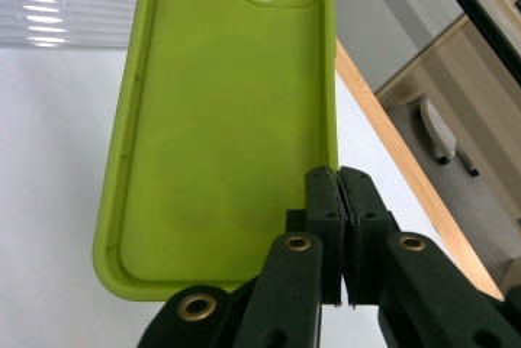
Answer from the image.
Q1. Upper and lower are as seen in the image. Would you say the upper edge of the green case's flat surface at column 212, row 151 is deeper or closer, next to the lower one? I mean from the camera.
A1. deeper

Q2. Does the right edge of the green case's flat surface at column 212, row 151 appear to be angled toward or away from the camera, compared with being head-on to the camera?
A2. toward

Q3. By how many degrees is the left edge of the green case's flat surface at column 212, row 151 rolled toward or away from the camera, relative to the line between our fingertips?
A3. 3° toward

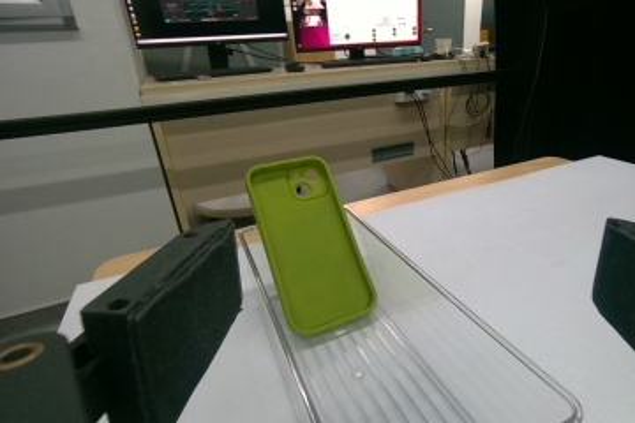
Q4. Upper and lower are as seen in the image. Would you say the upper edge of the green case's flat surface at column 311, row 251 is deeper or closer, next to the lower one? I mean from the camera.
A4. deeper

